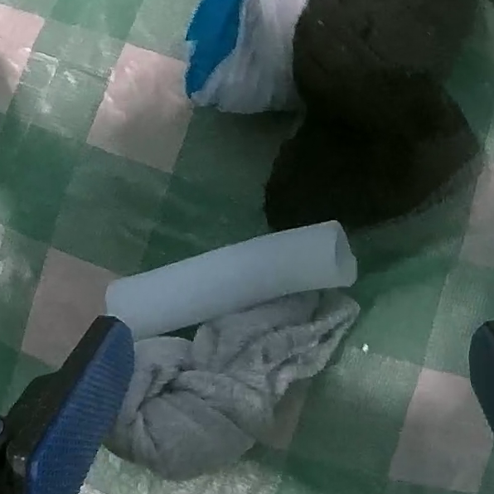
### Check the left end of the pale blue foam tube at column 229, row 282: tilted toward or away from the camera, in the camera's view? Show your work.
Ends: left column 106, row 317; right column 351, row 244
Axis, right to left (right, down, forward): x=-0.92, y=0.29, z=0.27
Result: Away

